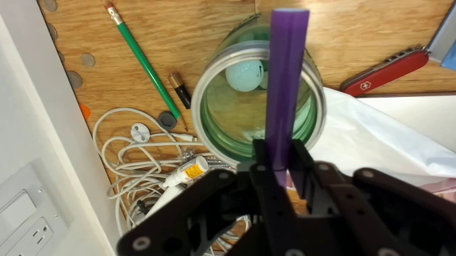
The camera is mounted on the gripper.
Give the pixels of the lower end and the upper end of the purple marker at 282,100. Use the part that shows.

276,185 and 288,8

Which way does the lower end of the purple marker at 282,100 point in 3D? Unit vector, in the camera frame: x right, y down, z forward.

x=0.04, y=0.87, z=0.50

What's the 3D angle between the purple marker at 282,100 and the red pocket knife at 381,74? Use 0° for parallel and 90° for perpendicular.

60°

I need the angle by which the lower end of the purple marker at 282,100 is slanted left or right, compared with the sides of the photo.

left by 4°

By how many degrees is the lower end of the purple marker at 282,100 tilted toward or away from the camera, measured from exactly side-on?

away by 27°

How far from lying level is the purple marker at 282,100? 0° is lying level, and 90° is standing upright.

3°

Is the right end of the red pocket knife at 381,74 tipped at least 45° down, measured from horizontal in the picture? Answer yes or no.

no

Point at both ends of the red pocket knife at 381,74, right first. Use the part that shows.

428,52 and 341,93

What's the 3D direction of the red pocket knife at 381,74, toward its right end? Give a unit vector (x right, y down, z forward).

x=0.84, y=-0.42, z=-0.35

